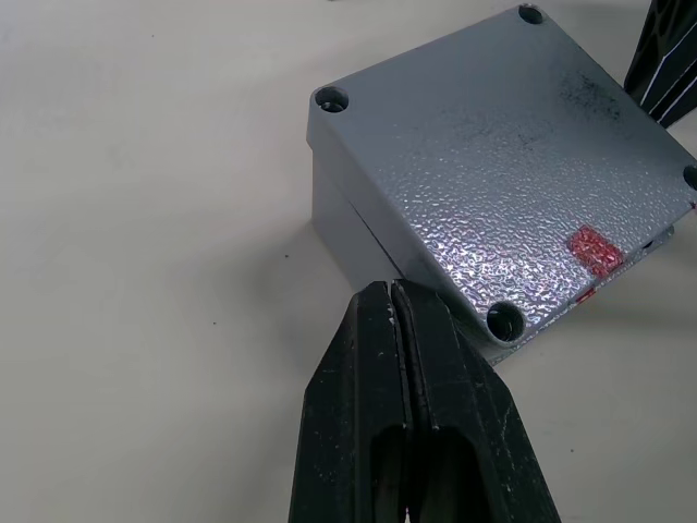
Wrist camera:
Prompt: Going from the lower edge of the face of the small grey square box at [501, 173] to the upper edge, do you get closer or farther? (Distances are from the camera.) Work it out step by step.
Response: Normal (right, down, forward): [0.12, -0.38, -0.92]
Result: farther

